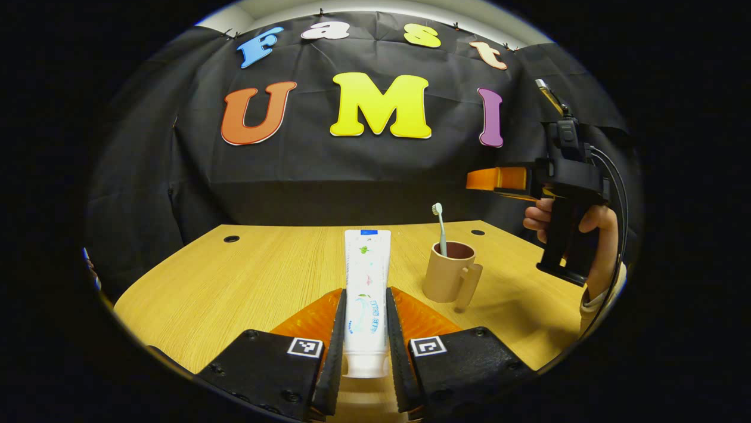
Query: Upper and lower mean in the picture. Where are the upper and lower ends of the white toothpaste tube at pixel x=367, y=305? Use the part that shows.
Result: x=369, y=230 and x=363, y=378
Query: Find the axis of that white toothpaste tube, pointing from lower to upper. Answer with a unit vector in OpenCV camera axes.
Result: x=0.00, y=-0.72, z=0.69
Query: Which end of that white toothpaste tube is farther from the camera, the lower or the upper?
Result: The upper end
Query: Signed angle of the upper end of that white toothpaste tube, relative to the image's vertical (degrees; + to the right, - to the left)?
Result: 2
